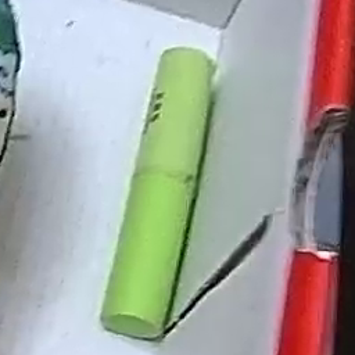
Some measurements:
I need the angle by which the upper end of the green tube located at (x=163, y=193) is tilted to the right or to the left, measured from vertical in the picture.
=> Right by 11°
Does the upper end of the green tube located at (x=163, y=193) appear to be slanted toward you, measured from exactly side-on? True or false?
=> False
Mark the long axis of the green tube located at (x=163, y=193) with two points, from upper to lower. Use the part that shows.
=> (x=190, y=48) and (x=131, y=337)
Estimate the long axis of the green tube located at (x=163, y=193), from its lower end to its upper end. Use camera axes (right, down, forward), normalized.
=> [0.18, -0.89, 0.42]
